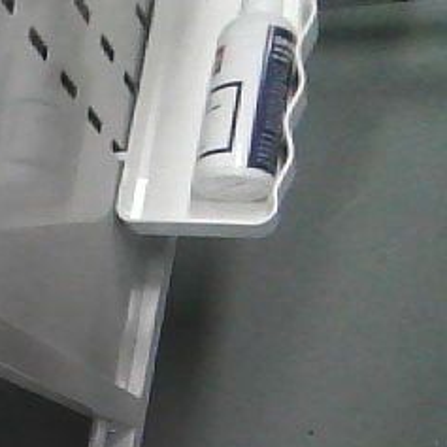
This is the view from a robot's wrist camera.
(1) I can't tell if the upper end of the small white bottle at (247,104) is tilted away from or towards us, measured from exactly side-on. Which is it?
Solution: Away.
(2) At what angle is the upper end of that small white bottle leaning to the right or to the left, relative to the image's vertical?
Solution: 9° right.
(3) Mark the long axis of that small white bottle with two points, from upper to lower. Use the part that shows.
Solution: (264,0) and (231,201)
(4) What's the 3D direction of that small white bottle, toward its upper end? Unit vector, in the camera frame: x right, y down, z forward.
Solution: [0.11, -0.93, 0.34]
